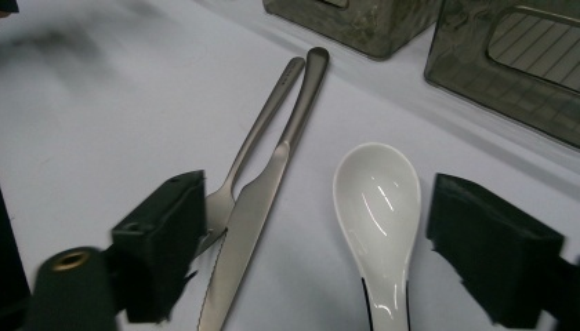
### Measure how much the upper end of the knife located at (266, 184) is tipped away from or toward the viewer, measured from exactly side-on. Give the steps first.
Ends: upper (328, 51); lower (199, 330)
Axis, lower to upper (right, down, forward): x=0.34, y=-0.79, z=0.51
Result: 32 degrees away from the viewer.

